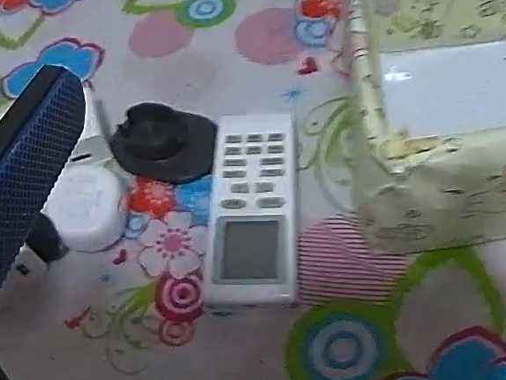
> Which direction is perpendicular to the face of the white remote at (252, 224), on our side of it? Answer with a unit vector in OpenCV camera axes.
(-0.15, -0.54, -0.83)
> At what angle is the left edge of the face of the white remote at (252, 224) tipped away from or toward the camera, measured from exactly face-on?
away from the camera by 10°
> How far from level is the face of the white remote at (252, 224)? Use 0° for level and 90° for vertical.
0°
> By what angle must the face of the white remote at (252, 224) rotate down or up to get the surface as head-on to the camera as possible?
turn it down by 29°
